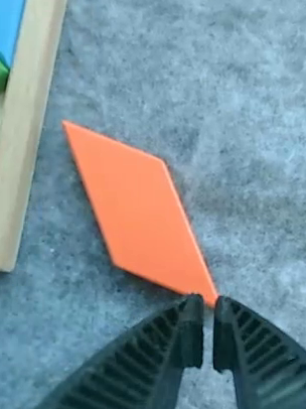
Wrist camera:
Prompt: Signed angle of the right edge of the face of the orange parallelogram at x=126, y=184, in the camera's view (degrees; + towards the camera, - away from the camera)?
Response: 10

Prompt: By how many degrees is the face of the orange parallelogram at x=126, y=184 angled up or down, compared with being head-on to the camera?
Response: up by 14 degrees

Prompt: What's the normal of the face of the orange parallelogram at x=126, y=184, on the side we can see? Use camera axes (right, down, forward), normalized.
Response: x=-0.12, y=-0.21, z=-0.97

